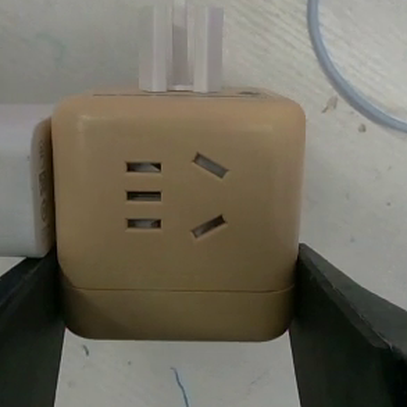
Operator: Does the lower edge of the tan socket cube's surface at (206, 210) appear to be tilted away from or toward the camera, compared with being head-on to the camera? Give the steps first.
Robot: Normal (right, down, forward): x=0.07, y=0.27, z=-0.96
Result: away
